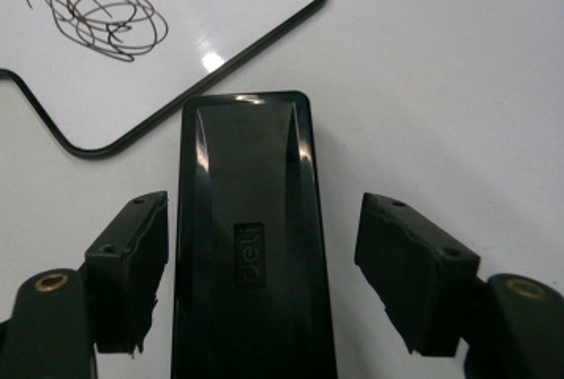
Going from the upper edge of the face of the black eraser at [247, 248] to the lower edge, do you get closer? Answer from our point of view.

yes

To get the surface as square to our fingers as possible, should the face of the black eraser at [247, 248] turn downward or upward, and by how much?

turn it 36° down

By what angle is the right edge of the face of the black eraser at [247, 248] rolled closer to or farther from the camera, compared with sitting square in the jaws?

4° closer

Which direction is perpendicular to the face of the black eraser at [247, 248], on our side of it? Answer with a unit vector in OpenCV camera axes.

(0.08, -0.31, -0.95)

